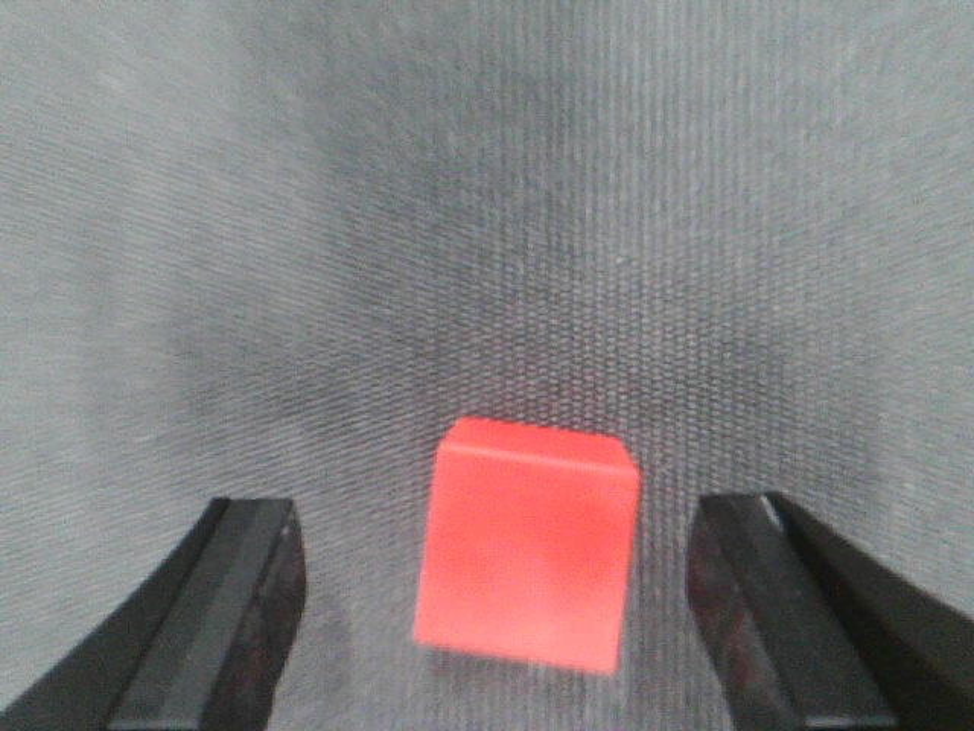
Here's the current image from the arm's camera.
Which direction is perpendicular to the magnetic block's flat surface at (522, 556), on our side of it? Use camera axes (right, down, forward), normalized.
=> x=-0.12, y=0.02, z=-0.99
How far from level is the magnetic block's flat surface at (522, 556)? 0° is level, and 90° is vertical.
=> 5 deg
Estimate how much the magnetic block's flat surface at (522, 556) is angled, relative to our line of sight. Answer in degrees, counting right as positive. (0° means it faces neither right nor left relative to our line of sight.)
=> -5
